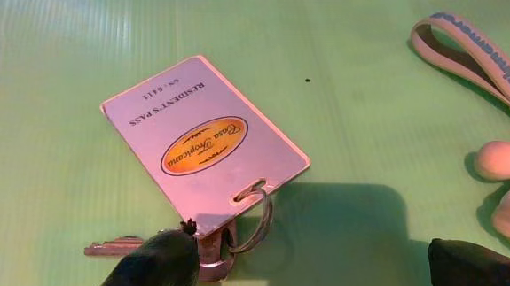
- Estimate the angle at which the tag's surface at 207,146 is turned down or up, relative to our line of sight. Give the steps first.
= Normal (right, down, forward): (-0.08, -0.60, -0.80)
Result: Up by 37 deg
